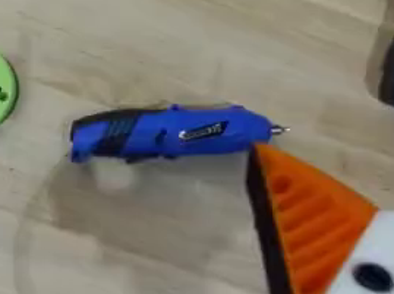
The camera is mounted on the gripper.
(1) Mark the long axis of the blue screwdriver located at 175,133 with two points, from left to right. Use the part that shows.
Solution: 69,139 and 287,126
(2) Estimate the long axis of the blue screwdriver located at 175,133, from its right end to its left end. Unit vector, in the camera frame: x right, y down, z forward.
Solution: x=-0.98, y=0.06, z=-0.18
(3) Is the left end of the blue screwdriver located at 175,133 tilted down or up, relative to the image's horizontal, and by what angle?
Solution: down by 3°
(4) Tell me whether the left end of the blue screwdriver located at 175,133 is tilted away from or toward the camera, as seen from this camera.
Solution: toward
